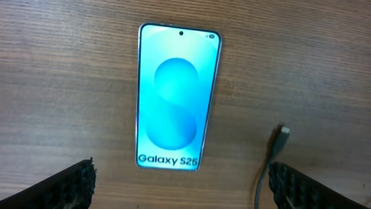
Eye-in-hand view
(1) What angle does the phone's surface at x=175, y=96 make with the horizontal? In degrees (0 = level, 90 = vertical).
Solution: 1 deg
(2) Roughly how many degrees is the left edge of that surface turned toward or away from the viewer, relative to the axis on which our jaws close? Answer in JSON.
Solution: {"direction": "toward", "degrees": 3}
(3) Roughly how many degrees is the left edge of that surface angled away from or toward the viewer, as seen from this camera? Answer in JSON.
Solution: {"direction": "none", "degrees": 0}
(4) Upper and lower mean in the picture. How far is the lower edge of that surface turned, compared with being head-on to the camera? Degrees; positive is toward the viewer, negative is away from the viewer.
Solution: -18
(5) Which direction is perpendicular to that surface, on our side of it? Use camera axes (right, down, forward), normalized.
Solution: (0.04, 0.35, -0.93)
